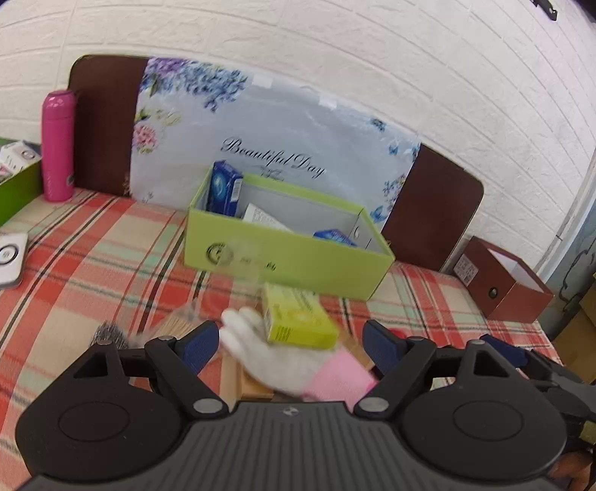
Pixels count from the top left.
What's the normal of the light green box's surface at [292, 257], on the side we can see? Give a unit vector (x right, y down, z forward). [0.08, 0.60, -0.80]
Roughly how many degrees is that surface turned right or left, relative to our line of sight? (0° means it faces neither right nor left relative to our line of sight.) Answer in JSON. {"direction": "right", "degrees": 5}
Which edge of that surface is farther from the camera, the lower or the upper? the lower edge
